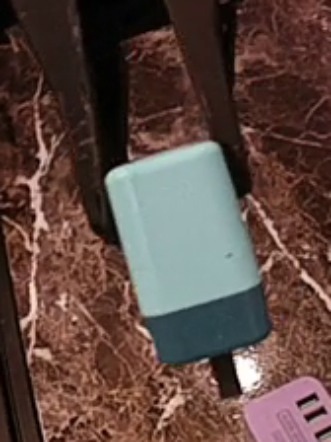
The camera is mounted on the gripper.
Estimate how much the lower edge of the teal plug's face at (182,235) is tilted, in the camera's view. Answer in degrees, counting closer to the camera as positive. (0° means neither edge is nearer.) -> -6
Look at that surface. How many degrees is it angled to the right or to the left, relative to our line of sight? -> 0°
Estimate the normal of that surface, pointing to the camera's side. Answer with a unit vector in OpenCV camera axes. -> (-0.03, 0.07, -1.00)
